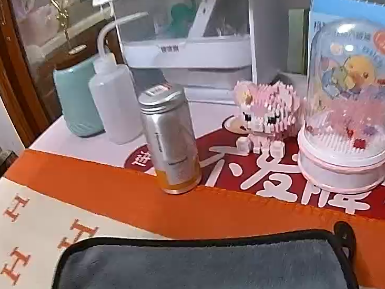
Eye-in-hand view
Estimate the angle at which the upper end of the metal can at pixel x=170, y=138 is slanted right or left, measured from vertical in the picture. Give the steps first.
Ends: upper x=160, y=84; lower x=183, y=193
Result: Left by 12°
